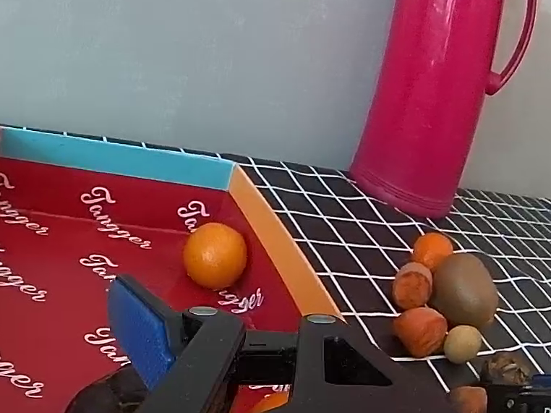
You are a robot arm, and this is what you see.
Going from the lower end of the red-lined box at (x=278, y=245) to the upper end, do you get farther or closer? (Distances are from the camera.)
farther

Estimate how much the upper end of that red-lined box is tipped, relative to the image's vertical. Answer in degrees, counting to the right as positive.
-32

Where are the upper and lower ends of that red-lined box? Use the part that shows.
(x=228, y=167) and (x=324, y=324)

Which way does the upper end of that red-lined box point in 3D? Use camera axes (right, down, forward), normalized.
[-0.36, -0.48, 0.80]

